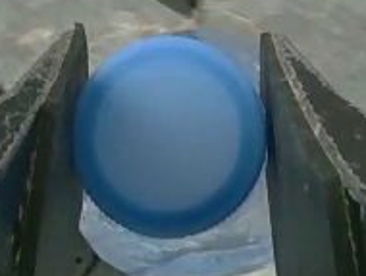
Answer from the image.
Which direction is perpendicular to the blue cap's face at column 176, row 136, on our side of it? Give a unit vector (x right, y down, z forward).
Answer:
x=-0.04, y=-0.11, z=-0.99
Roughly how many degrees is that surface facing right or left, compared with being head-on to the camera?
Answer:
3° left.
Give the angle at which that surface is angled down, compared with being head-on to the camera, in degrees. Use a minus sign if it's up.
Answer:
-6
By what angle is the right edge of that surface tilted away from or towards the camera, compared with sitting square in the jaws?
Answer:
2° towards.
